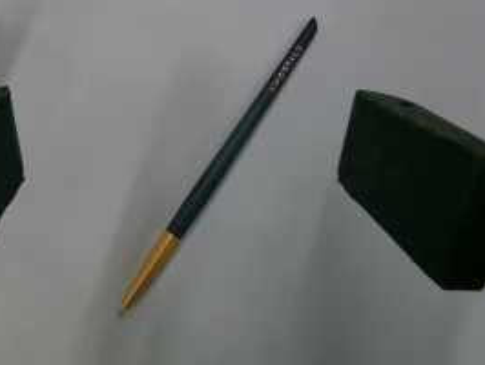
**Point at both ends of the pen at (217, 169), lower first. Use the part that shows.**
(119, 315) and (316, 20)

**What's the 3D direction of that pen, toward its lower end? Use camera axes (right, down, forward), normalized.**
x=-0.54, y=0.83, z=-0.11

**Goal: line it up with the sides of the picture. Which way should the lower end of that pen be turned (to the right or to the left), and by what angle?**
turn it to the right by 34°

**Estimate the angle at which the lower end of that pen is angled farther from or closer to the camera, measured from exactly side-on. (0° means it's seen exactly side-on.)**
closer to the camera by 7°

